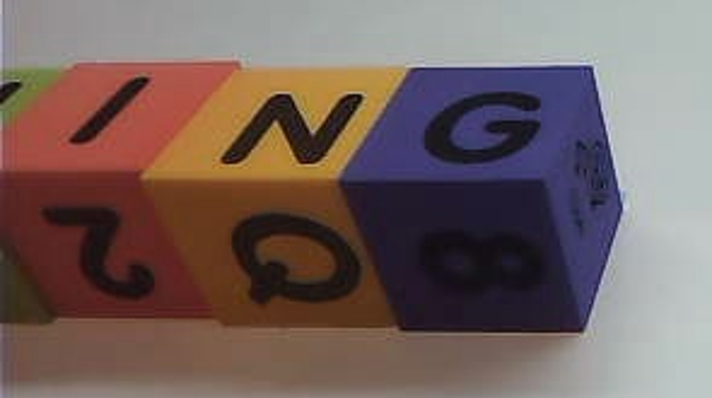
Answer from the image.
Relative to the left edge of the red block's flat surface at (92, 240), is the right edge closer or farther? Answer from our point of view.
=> Closer.
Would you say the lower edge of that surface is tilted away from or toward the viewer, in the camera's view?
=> Away.
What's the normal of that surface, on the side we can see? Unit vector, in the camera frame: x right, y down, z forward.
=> [-0.33, 0.61, -0.72]
